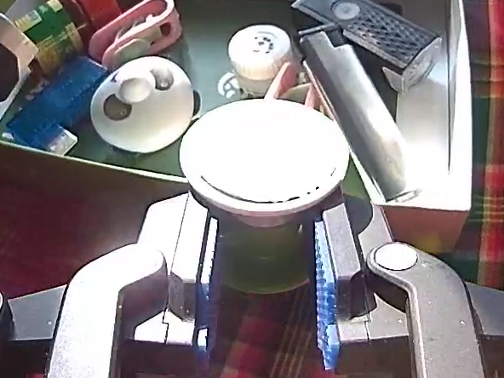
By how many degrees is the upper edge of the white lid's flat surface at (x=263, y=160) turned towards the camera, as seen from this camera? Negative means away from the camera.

-41

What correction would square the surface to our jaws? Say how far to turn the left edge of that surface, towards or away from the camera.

Turn it towards the camera by 5°.

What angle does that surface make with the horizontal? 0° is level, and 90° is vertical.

8°.

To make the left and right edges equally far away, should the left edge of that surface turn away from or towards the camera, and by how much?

Turn it towards the camera by 5°.

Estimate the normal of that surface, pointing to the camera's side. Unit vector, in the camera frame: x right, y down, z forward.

x=-0.08, y=-0.61, z=-0.79

